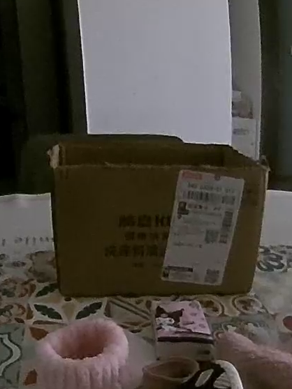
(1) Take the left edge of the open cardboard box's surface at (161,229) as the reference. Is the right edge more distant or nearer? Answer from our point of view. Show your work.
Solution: Normal (right, down, forward): (0.15, 0.30, -0.94)
Result: more distant
